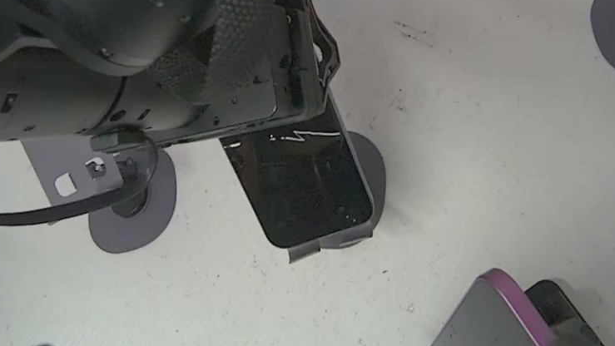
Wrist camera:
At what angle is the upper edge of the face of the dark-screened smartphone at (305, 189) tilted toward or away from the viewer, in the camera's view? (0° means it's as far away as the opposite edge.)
toward by 35°
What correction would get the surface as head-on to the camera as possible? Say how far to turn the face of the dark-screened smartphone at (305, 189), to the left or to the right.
turn it left by 1°
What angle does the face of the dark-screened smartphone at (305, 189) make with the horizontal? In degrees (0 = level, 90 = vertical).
54°
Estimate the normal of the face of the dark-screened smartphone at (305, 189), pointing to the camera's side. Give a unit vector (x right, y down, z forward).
x=0.02, y=0.55, z=-0.84
